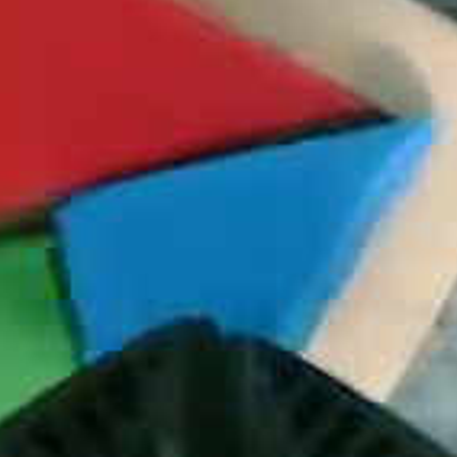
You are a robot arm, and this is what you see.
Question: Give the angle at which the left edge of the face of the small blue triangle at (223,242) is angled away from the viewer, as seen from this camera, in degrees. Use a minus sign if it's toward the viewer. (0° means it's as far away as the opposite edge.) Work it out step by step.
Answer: Normal (right, down, forward): [-0.01, 0.30, -0.95]
Result: 1

